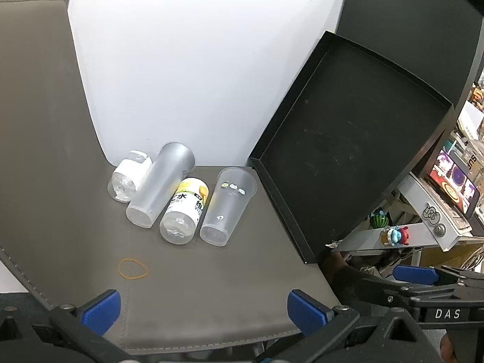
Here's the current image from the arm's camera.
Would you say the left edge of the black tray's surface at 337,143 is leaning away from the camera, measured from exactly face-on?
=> yep
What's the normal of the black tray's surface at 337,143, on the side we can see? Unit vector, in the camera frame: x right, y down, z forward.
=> x=-0.83, y=-0.16, z=-0.53
